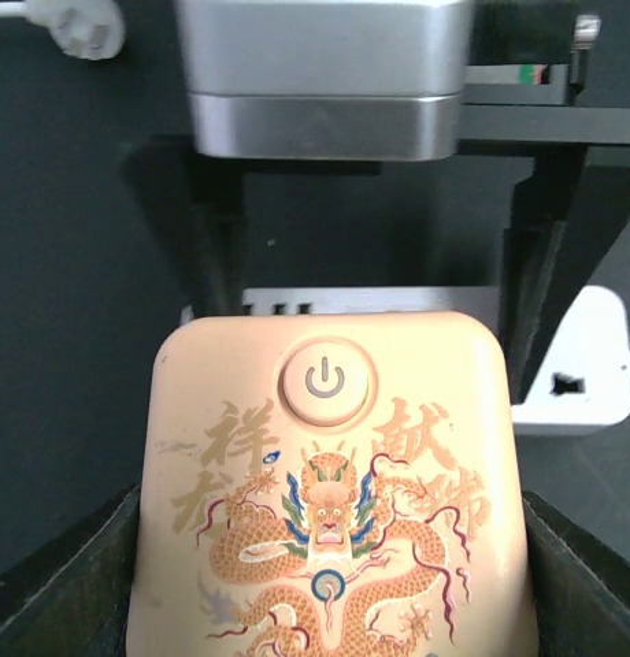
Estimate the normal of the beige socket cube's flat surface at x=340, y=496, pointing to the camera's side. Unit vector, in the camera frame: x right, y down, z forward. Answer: [-0.06, -0.32, -0.95]
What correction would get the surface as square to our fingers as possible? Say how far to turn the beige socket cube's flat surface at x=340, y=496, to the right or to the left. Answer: turn it 2° to the right
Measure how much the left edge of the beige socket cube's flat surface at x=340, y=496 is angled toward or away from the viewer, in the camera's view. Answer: 1° away from the viewer
